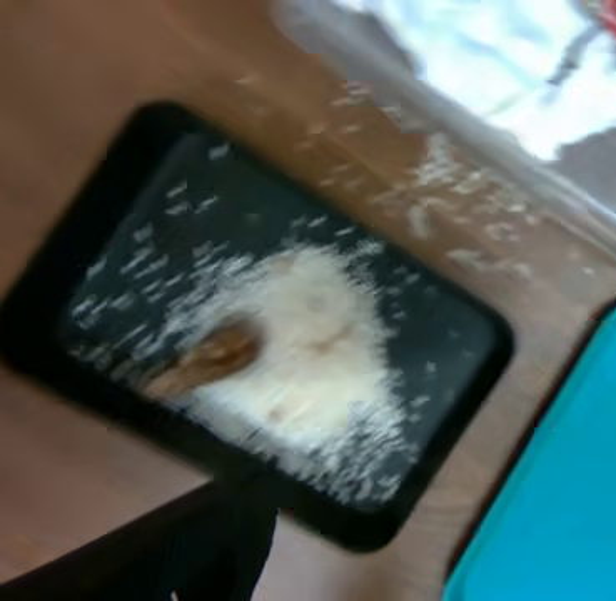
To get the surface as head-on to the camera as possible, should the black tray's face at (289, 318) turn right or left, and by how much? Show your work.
Normal (right, down, forward): [-0.23, 0.08, -0.97]
Result: turn it 15° right
